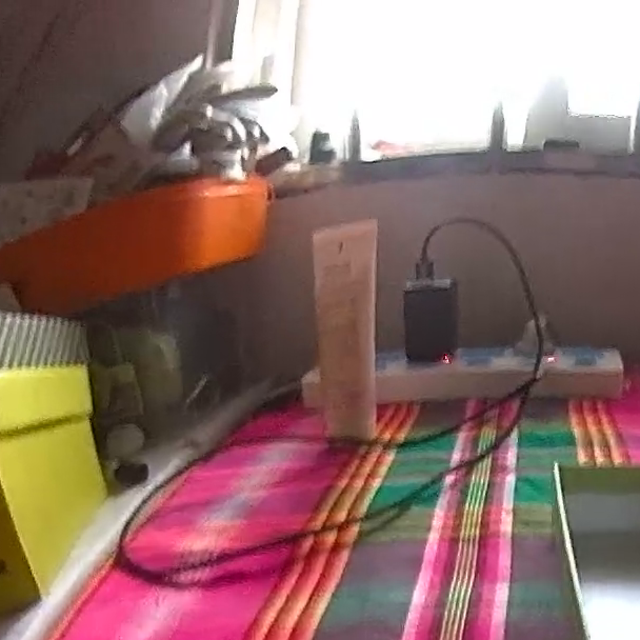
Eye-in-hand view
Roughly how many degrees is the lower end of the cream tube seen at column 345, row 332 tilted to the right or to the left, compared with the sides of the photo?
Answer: 1 deg right
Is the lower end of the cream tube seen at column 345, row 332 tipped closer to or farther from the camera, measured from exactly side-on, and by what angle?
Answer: 4 deg farther
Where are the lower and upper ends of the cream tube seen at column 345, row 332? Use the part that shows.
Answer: column 351, row 442 and column 346, row 223
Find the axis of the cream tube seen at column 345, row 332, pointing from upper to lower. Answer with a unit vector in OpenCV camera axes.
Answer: [0.08, 1.00, 0.05]
